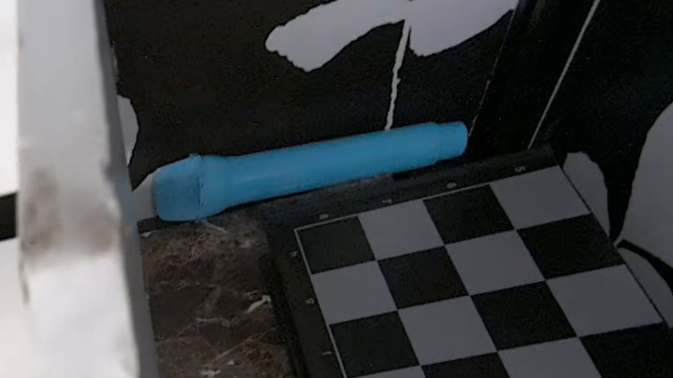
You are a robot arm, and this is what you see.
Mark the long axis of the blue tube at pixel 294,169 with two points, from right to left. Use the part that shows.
466,135 and 153,198

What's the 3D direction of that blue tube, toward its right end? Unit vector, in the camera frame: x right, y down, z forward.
x=0.91, y=-0.11, z=0.39

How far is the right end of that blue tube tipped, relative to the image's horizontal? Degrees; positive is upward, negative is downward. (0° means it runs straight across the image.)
11

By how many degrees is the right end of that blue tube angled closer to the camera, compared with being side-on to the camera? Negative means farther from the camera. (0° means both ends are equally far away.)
-21

